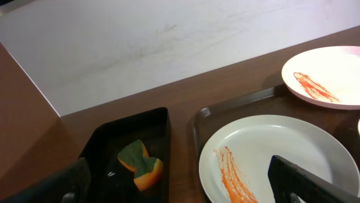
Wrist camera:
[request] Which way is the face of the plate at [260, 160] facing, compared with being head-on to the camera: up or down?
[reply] Up.
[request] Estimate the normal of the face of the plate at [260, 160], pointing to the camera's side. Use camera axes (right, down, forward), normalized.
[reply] (-0.31, -0.81, -0.50)
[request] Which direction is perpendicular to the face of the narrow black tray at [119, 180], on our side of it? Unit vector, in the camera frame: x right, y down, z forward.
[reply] (-0.32, -0.81, -0.49)
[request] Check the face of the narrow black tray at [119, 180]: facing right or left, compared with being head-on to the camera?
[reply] Left.
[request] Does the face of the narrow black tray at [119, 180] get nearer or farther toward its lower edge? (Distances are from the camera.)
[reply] Nearer.
